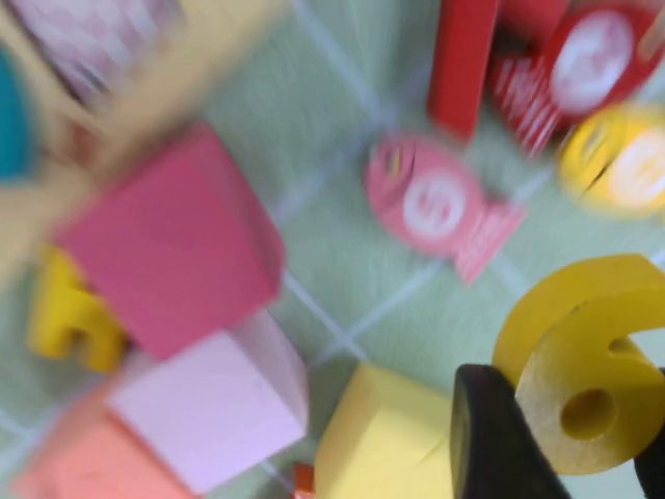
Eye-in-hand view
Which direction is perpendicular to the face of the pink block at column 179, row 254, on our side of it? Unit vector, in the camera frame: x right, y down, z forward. x=-0.01, y=0.33, z=-0.94
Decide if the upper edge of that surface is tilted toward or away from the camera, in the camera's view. Toward
